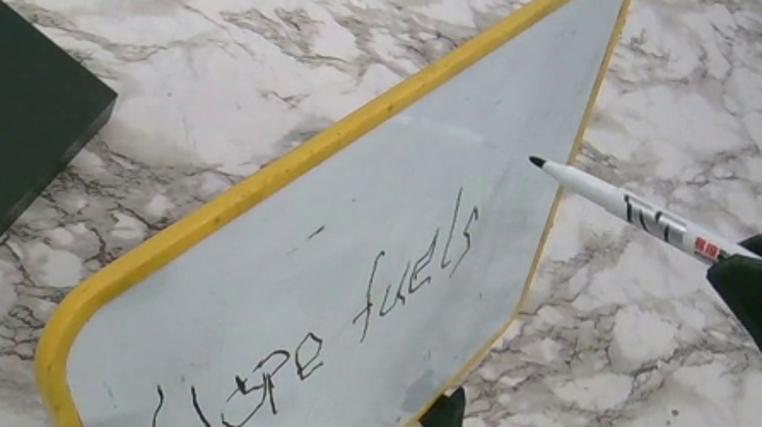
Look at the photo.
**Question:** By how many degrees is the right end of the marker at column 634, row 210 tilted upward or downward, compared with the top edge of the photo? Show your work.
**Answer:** Ends: right column 749, row 268; left column 530, row 157
Result: 27° down

